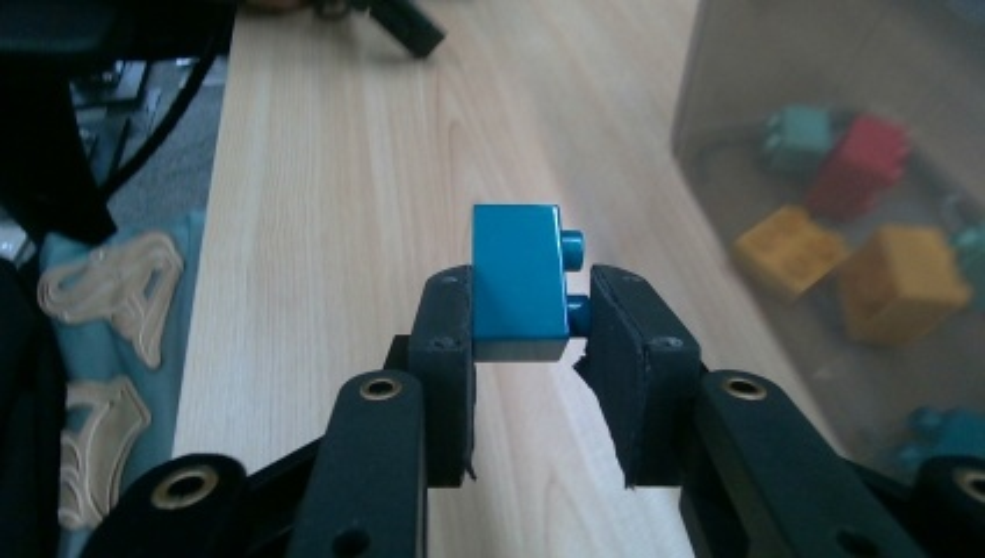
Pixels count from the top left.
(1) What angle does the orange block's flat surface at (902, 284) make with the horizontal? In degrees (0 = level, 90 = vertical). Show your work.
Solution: Normal (right, down, forward): (-0.96, 0.27, -0.04)
Up: (-0.02, -0.56, -0.83)
Result: 85 deg
